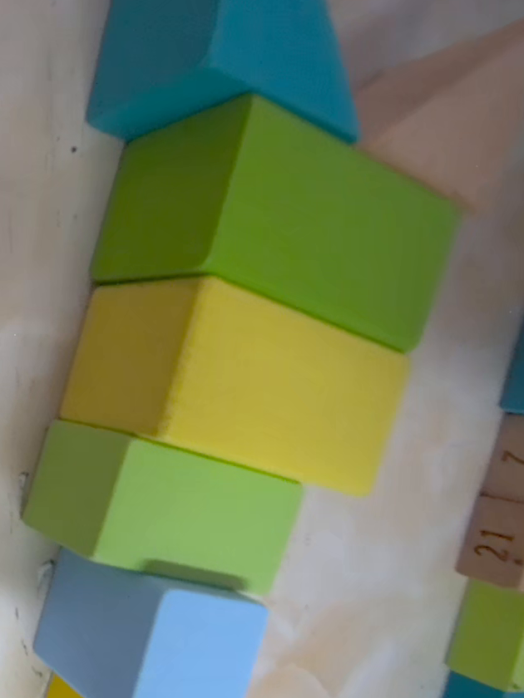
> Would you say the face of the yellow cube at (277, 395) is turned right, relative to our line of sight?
yep
